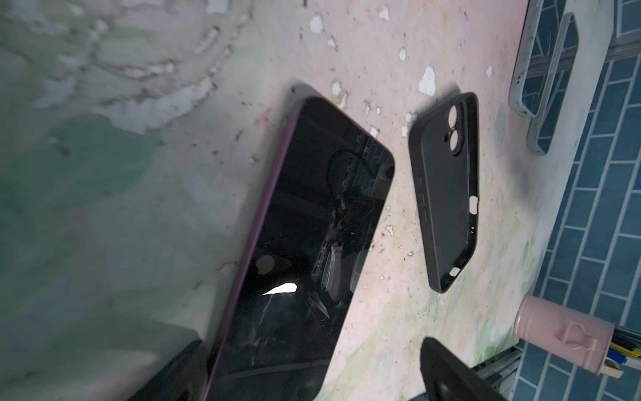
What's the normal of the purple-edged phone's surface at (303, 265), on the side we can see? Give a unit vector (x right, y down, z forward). (0.60, 0.14, -0.79)
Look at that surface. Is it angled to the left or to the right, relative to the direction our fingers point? To the right
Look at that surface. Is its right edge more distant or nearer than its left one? More distant
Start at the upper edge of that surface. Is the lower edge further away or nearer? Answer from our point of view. Further away
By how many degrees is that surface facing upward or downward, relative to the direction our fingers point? 13 deg upward
